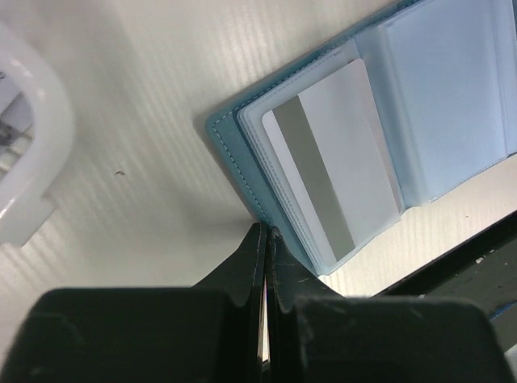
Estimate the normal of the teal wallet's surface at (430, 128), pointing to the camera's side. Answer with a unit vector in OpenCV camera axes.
(0.28, 0.29, -0.91)
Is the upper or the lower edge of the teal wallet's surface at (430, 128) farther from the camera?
Lower
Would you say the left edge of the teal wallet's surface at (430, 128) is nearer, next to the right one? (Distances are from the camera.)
Yes
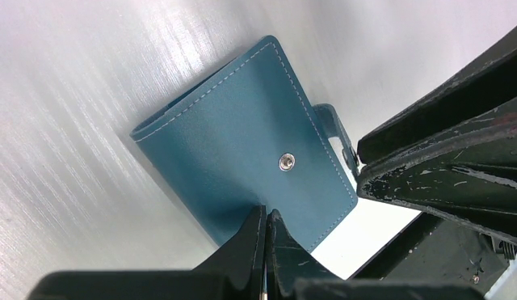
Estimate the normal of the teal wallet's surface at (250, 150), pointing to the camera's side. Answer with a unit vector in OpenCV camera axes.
(0.45, 0.15, -0.88)
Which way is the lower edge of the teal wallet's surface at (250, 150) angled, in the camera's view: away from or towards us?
Away
